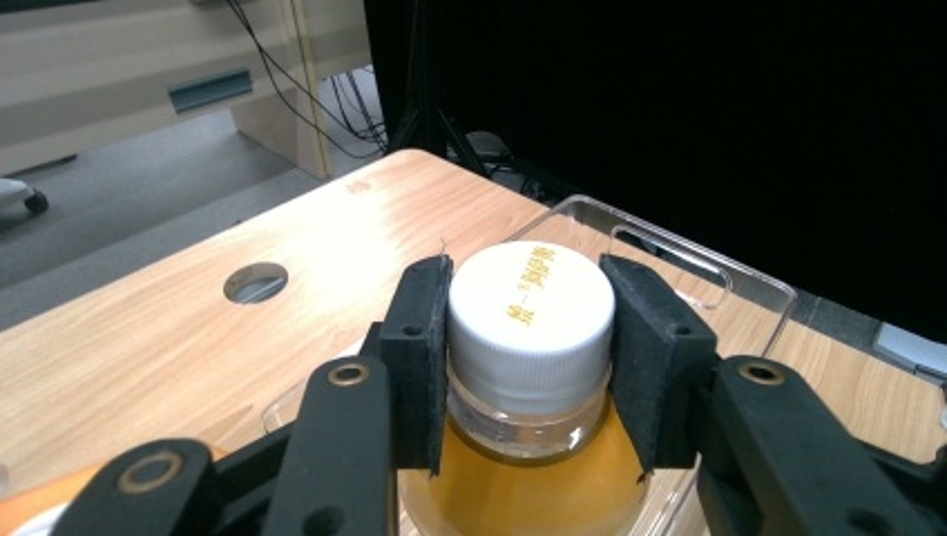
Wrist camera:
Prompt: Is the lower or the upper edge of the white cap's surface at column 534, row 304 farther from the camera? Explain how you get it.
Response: Normal (right, down, forward): x=-0.02, y=-0.77, z=-0.63
Result: the upper edge

